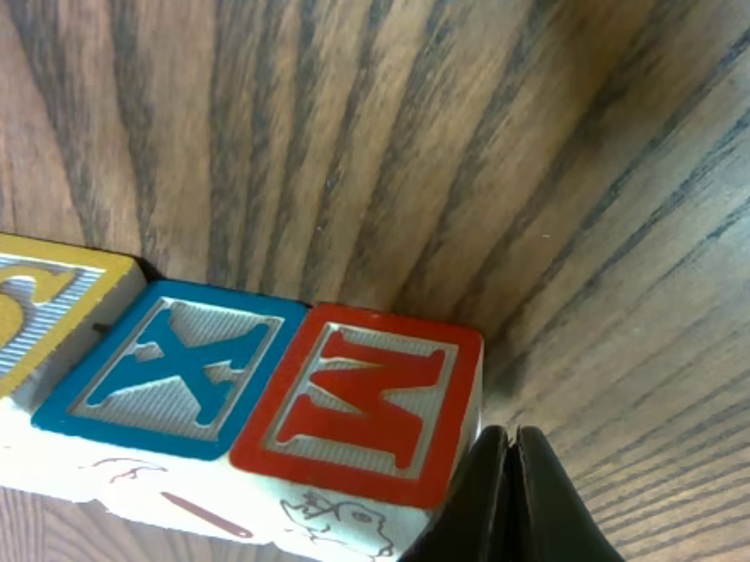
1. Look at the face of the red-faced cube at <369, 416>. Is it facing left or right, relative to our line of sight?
Left.
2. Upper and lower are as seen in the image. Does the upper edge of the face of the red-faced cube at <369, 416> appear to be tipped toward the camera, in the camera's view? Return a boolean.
False
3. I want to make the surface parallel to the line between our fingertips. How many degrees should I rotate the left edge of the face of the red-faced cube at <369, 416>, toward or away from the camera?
Turn it 3° away from the camera.
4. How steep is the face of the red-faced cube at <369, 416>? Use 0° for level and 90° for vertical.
88°.
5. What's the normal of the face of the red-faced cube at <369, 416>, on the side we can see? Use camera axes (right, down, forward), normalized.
(-0.11, -0.67, -0.73)
